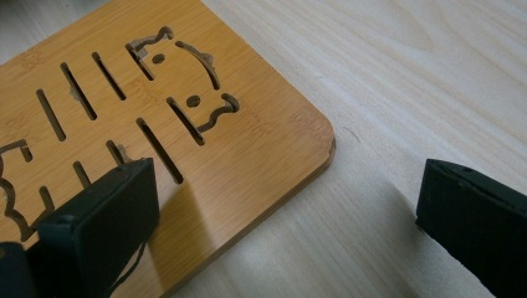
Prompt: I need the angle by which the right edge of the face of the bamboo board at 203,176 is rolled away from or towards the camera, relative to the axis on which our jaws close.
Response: 5 degrees towards

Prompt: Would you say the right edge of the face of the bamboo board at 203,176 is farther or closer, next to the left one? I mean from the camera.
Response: closer

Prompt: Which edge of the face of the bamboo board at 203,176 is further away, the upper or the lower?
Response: upper

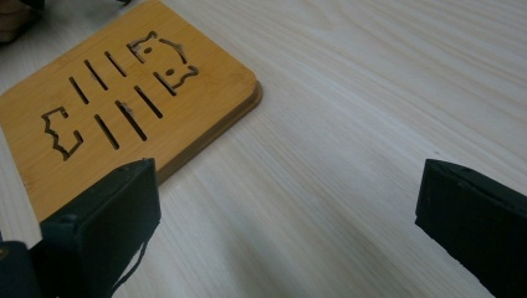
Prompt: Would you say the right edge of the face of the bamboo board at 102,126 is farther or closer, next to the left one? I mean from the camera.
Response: closer

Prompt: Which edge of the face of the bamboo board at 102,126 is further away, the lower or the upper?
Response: upper

